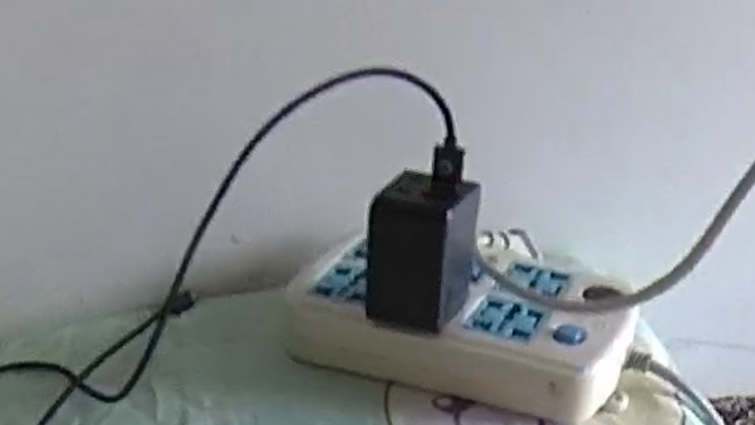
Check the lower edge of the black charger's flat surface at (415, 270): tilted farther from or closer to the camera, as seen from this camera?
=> farther
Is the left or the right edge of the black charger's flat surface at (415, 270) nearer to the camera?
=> right
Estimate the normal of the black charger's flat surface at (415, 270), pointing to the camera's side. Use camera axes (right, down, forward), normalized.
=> [-0.38, 0.42, -0.82]
